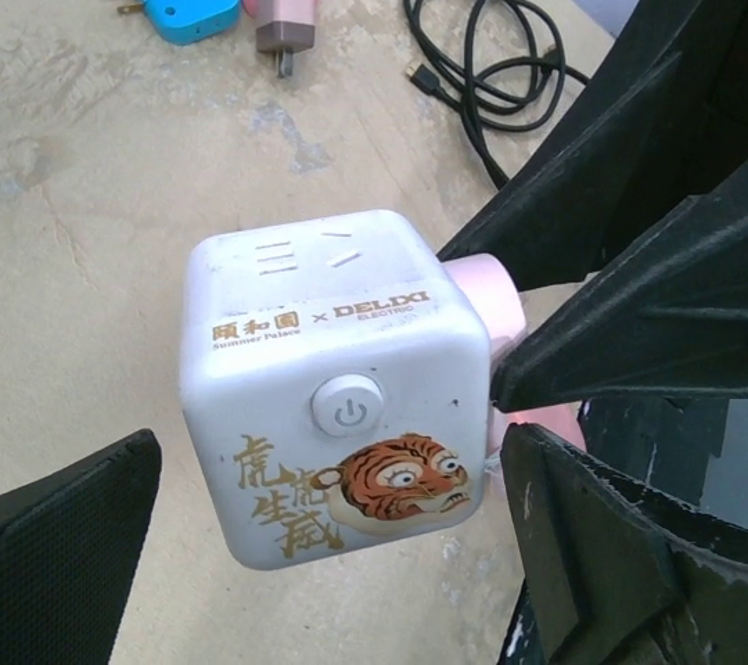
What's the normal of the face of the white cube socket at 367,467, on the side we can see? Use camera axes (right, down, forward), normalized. (0.23, 0.47, -0.85)
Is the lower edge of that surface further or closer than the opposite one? further
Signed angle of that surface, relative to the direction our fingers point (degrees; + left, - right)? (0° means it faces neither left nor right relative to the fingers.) -14
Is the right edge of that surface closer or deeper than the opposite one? deeper
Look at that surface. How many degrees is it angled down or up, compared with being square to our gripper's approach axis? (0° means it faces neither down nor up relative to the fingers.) up by 19 degrees
